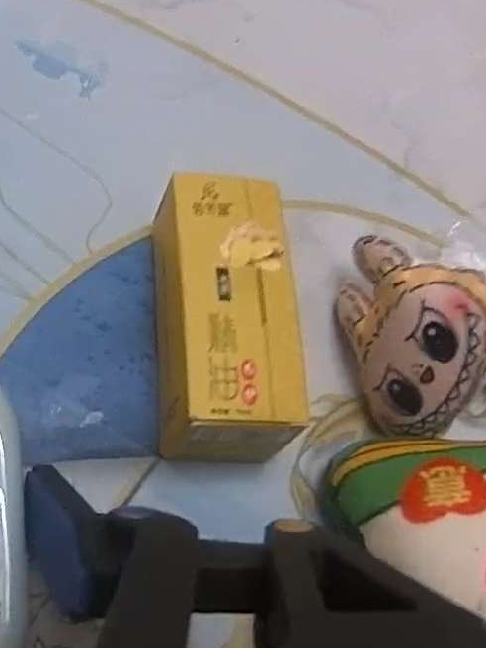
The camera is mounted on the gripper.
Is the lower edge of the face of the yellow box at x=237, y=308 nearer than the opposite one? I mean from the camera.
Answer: Yes
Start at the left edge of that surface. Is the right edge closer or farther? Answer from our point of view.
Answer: Farther
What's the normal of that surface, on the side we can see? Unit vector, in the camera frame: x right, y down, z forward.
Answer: (0.30, -0.45, -0.84)
